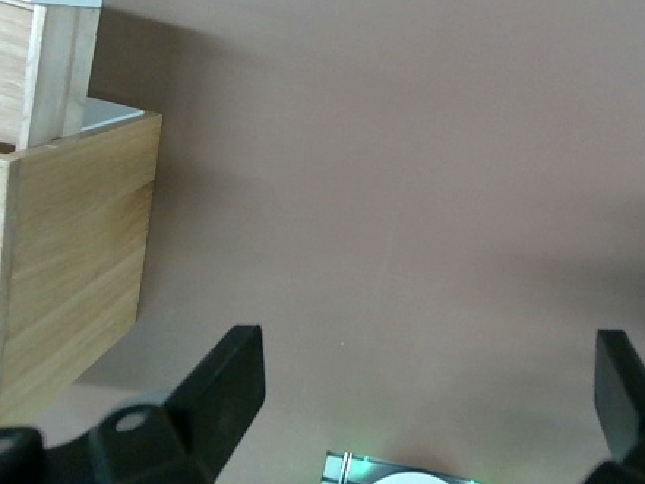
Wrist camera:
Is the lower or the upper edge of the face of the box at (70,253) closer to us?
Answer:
upper
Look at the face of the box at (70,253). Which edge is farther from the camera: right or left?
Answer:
right
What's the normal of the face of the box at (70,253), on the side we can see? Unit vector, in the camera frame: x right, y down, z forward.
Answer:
(0.96, 0.24, -0.15)
